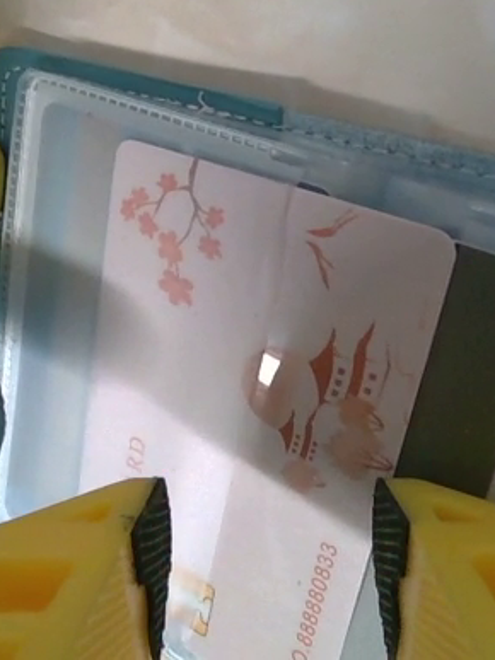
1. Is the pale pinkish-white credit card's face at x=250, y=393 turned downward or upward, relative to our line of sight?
Down.
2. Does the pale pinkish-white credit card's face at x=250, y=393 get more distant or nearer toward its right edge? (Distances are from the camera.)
Nearer.
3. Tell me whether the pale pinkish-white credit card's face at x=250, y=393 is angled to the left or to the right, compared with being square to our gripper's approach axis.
Left.
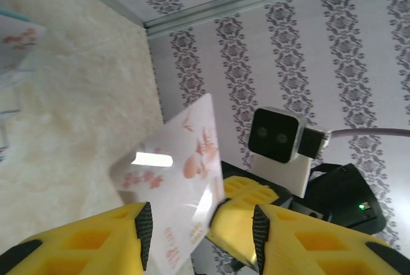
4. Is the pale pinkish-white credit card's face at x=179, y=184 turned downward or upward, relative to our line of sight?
Down.
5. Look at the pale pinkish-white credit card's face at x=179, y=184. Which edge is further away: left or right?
The right edge.
